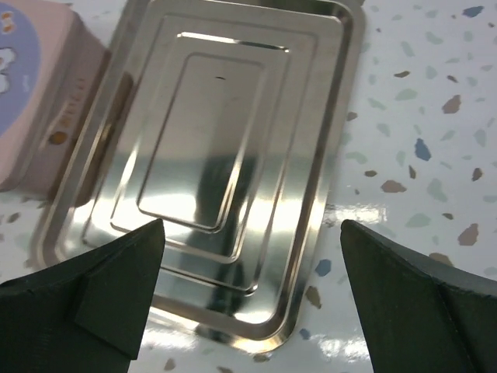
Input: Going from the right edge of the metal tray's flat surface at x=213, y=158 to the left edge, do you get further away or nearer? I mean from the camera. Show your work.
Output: Normal (right, down, forward): x=-0.14, y=-0.23, z=-0.96
Result: further away
